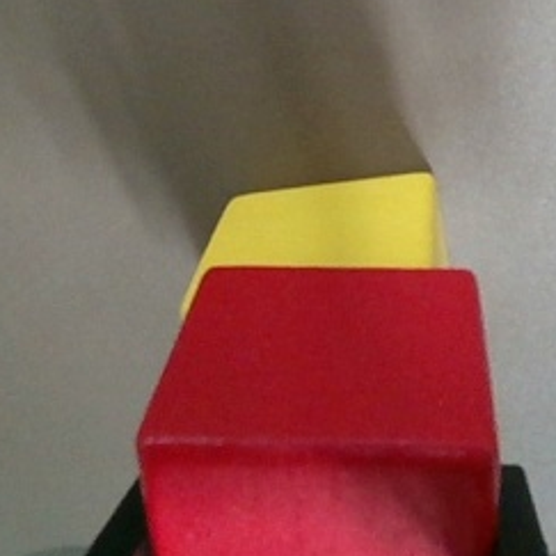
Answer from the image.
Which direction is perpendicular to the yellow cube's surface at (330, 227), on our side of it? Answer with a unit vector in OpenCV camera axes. (-0.21, -0.83, -0.52)
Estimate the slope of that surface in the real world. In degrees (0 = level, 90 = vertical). 88 deg
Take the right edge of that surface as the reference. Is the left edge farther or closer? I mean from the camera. farther
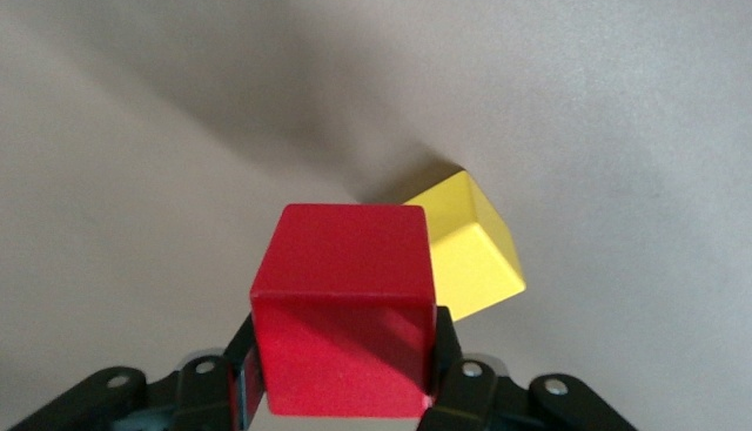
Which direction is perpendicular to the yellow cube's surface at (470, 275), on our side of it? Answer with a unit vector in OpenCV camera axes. (-0.09, 0.50, -0.86)
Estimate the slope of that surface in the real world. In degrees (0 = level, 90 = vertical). 5 deg
